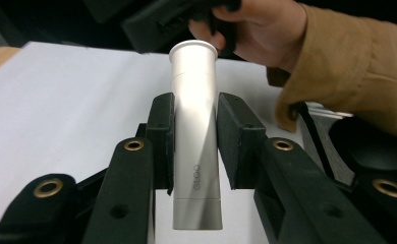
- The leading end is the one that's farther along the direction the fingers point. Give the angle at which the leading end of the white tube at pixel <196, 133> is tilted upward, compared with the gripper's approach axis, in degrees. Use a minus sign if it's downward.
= 46
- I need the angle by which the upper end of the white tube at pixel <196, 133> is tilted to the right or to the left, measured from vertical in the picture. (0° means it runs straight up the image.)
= 0 degrees
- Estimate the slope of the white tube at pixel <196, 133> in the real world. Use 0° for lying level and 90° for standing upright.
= 14 degrees
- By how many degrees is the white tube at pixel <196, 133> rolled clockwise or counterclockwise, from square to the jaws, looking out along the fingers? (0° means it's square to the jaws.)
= CW by 2 degrees
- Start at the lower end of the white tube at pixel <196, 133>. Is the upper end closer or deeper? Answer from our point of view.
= deeper
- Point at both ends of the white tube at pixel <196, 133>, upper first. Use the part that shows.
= <195, 40> and <196, 229>
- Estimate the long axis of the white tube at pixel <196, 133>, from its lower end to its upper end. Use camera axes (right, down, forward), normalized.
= (-0.01, -0.89, 0.45)
